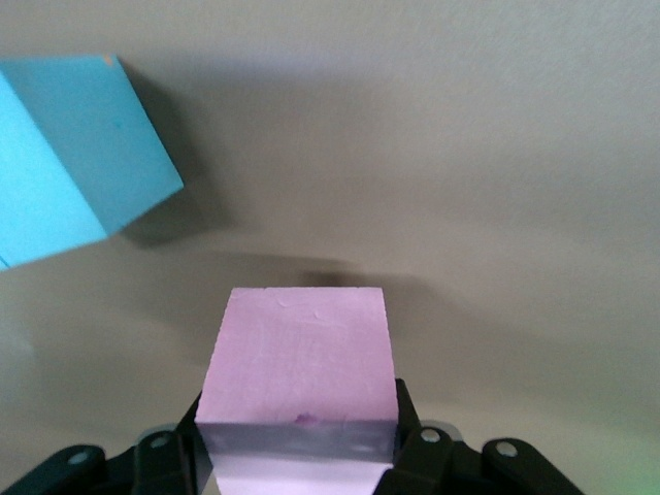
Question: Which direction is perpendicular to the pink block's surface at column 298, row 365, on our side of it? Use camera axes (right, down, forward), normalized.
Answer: (-0.04, -0.78, -0.63)

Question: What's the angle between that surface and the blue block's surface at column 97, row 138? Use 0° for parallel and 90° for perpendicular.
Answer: 75 degrees

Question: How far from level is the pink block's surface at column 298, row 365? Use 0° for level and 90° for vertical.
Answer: 79 degrees

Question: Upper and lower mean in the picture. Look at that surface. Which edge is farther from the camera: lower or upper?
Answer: upper

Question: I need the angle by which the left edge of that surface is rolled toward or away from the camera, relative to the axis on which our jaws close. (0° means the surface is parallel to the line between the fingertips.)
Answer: away by 2 degrees

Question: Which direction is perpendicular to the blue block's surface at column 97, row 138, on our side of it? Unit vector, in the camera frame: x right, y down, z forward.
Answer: (0.95, -0.23, -0.19)

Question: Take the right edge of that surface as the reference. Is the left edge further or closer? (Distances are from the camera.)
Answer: closer

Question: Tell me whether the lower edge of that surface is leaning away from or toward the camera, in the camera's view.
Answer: toward

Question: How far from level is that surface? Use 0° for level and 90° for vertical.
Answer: 84 degrees

